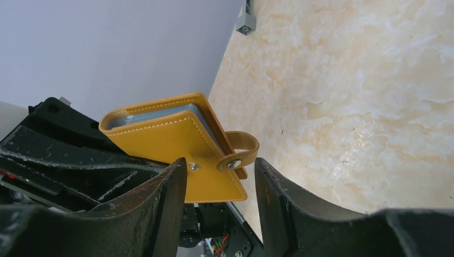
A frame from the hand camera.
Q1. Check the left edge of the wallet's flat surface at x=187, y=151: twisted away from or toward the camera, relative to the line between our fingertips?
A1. Away from the camera

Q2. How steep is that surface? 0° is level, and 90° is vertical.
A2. 67 degrees

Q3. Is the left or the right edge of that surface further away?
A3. The left edge

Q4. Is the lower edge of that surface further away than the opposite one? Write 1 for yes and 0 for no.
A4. 1

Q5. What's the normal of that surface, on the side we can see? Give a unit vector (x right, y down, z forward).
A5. x=-0.14, y=0.72, z=-0.68

